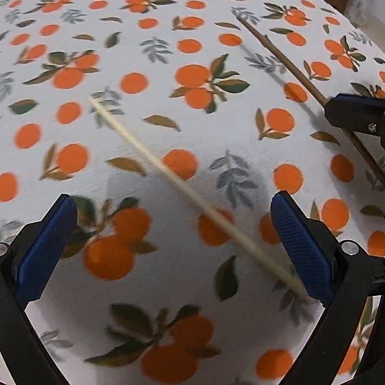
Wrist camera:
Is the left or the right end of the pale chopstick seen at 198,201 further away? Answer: left
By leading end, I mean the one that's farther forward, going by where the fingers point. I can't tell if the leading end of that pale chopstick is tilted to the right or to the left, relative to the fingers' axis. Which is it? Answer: left
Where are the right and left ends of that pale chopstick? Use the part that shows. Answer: 311,296 and 89,97
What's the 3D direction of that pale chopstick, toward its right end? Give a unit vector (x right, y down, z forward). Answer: (0.73, 0.66, -0.18)
